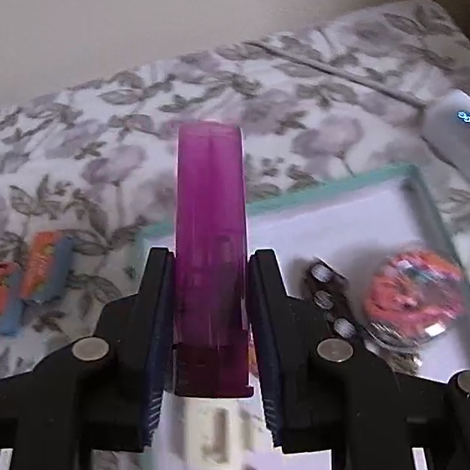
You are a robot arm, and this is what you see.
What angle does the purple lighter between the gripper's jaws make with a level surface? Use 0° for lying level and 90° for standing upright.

17 deg

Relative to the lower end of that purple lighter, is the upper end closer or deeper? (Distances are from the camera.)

deeper

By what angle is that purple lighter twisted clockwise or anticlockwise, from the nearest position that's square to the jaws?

0 deg

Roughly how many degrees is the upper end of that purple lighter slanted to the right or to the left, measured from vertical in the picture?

0 deg

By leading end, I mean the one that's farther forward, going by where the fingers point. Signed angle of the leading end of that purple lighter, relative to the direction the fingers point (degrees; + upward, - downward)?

50

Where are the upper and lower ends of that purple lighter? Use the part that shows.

<210, 122> and <212, 397>

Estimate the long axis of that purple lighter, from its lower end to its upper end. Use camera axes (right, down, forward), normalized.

(-0.02, -0.97, 0.24)

